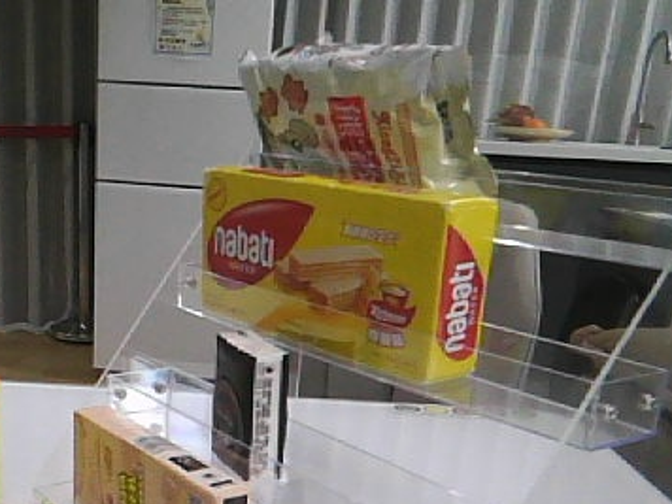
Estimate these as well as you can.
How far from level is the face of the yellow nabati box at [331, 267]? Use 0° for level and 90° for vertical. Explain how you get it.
Normal (right, down, forward): [-0.72, 0.05, -0.69]
Up: [0.09, -0.99, -0.14]
Result: 89 deg.

